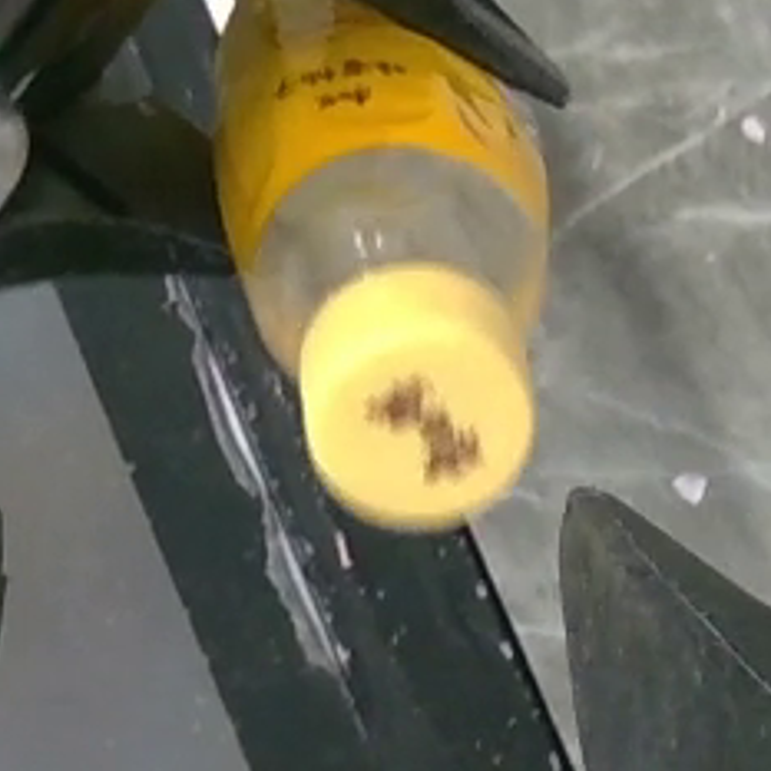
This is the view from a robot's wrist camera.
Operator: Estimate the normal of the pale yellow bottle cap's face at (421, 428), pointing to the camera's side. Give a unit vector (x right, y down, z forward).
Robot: (0.04, 0.38, -0.92)
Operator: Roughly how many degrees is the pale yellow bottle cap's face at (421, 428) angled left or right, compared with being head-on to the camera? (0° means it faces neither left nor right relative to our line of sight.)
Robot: 4 degrees right.
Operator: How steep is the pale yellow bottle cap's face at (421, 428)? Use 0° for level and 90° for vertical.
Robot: 34 degrees.
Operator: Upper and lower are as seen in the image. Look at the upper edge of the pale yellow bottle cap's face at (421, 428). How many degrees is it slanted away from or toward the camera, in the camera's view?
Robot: 24 degrees toward.
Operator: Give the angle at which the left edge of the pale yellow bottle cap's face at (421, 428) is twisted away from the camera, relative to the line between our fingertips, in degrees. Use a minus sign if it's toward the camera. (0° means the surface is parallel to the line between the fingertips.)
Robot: -1
